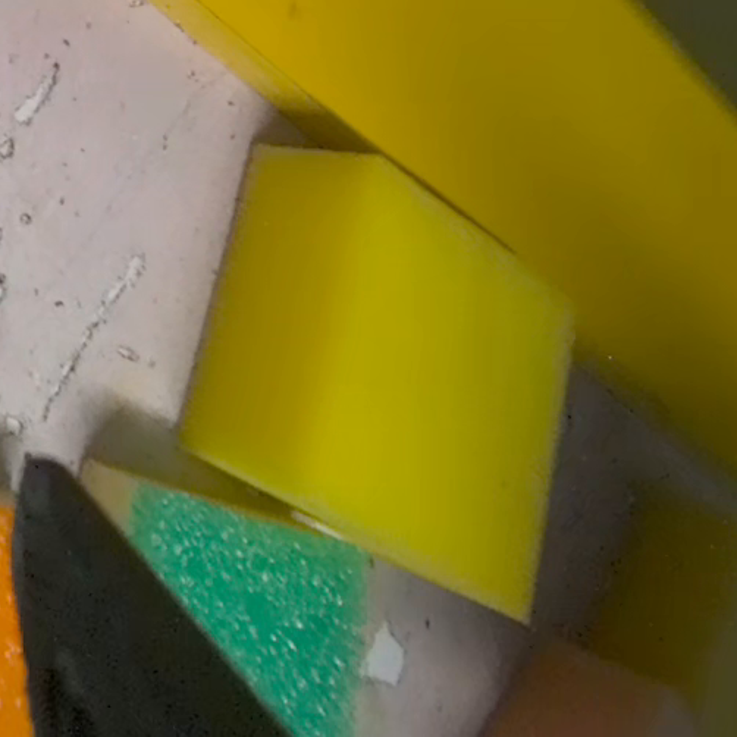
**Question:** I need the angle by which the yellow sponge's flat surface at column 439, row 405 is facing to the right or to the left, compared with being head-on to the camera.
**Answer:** 59 degrees right

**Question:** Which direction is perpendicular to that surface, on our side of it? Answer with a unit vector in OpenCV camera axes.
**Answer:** (0.83, 0.10, -0.55)

